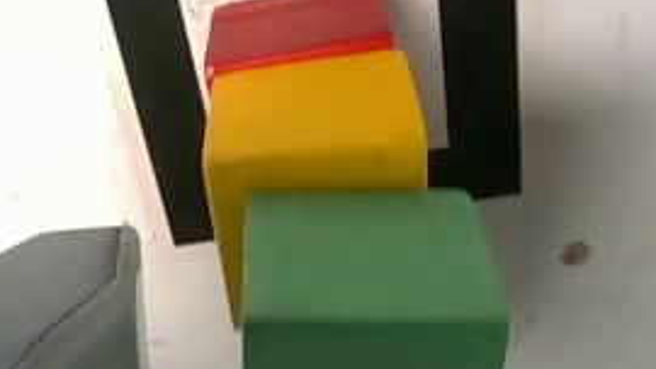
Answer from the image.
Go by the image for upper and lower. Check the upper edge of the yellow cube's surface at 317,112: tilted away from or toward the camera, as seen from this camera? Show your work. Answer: Normal (right, down, forward): (-0.09, -0.86, -0.50)
Result: away
